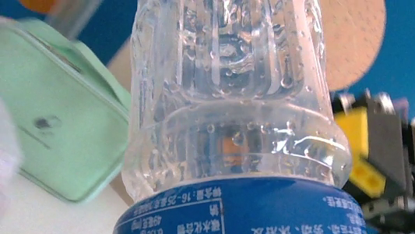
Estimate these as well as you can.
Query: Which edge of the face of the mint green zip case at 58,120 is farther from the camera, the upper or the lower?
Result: the lower edge
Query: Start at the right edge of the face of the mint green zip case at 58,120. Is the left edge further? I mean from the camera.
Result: yes
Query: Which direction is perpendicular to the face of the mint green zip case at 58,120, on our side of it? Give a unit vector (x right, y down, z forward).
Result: (-0.08, 0.35, -0.93)
